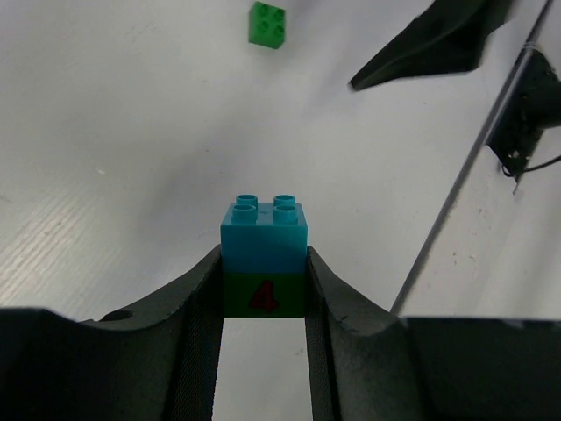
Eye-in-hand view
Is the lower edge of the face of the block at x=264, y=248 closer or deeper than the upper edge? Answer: deeper
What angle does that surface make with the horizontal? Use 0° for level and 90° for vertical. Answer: 30 deg
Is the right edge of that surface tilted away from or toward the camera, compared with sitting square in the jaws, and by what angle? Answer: 1 deg away from the camera
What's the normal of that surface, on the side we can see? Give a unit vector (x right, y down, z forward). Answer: [0.02, 0.28, -0.96]
